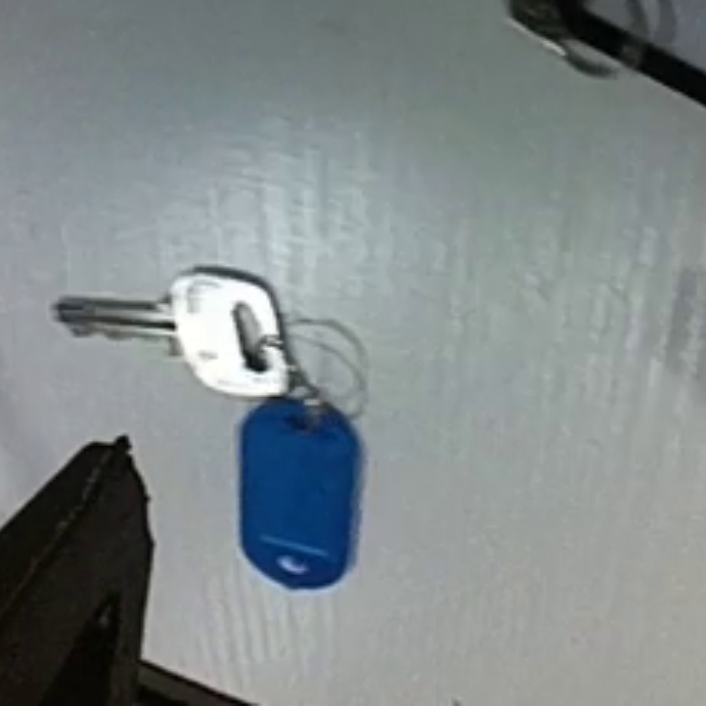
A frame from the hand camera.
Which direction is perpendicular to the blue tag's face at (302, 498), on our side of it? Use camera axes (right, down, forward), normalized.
(-0.33, 0.48, -0.81)
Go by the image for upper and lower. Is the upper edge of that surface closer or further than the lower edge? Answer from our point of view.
closer
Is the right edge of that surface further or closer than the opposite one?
closer
